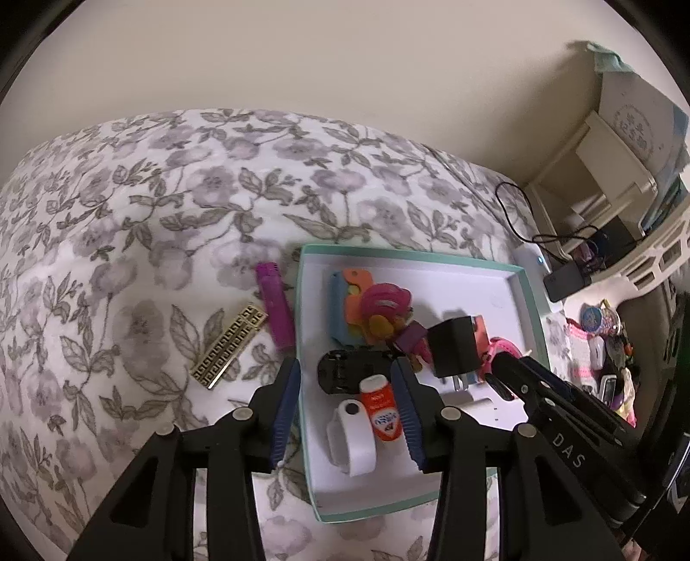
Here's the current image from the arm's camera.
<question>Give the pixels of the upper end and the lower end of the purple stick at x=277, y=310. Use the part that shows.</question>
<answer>x=265, y=261 and x=291, y=358</answer>
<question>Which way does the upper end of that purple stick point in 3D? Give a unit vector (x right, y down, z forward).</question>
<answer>(-0.32, -0.89, 0.31)</answer>
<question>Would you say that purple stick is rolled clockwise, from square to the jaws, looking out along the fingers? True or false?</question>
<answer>False.</answer>
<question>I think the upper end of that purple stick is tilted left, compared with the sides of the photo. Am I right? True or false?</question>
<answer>True.</answer>
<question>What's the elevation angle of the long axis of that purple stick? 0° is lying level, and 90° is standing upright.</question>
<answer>2 deg.</answer>
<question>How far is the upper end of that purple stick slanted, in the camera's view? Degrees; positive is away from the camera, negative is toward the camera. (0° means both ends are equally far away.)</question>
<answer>17</answer>
